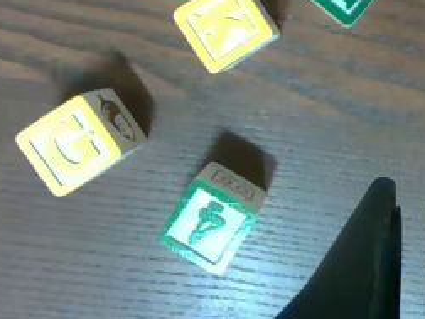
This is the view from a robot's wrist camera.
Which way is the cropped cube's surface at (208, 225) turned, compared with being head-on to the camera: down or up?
Down.
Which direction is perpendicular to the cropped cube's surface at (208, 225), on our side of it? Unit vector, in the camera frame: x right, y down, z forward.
(-0.20, 0.20, -0.96)
